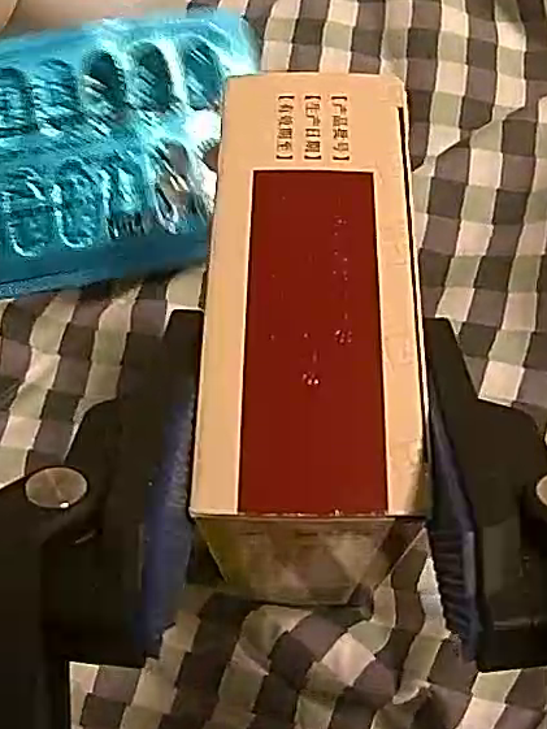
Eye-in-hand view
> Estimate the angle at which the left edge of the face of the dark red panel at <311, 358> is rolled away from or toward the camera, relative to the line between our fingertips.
away by 2°
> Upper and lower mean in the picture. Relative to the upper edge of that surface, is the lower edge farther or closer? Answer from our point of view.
closer
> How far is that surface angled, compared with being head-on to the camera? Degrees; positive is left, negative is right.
2
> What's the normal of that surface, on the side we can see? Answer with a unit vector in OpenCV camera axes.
(-0.07, -0.40, -0.91)
